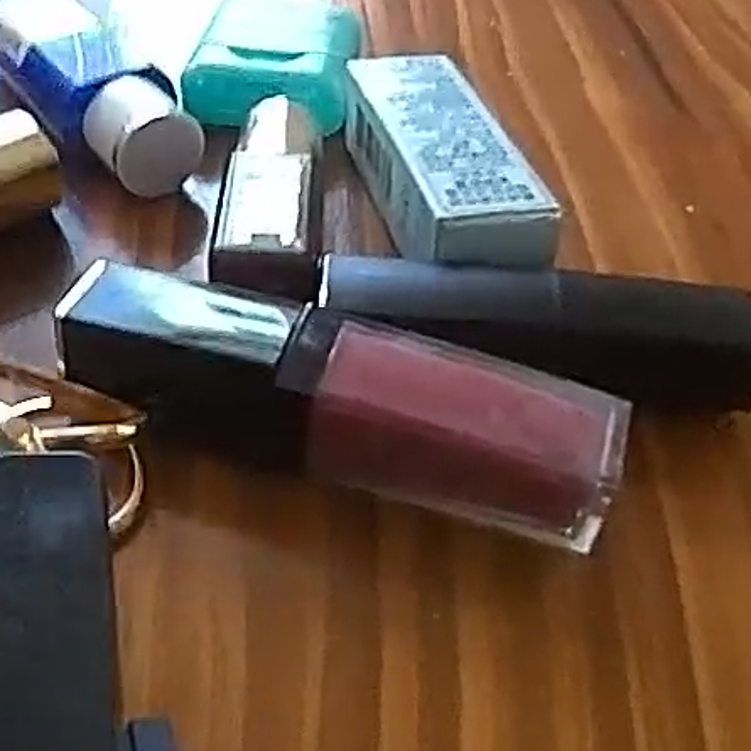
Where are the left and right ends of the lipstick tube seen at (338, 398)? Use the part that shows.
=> (55, 317) and (616, 488)
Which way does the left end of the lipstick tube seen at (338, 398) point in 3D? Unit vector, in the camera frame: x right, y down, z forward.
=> x=-0.95, y=-0.28, z=0.11
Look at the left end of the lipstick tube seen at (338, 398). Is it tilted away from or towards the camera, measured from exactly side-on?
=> away
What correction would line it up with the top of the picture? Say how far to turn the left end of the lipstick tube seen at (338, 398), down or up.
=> turn it 17° down
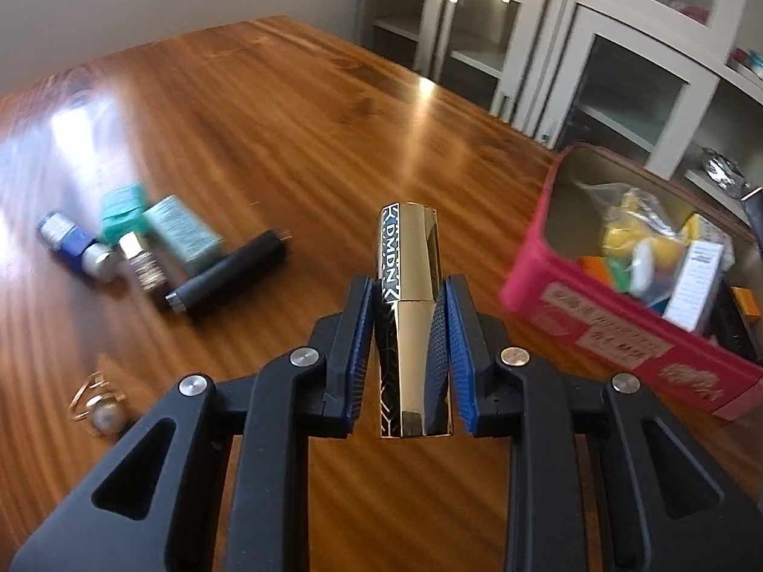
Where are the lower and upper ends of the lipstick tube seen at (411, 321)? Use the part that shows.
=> (413, 437) and (410, 203)
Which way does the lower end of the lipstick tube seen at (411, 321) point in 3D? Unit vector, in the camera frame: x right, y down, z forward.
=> x=-0.03, y=0.91, z=-0.41
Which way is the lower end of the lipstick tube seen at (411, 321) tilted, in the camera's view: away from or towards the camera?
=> towards
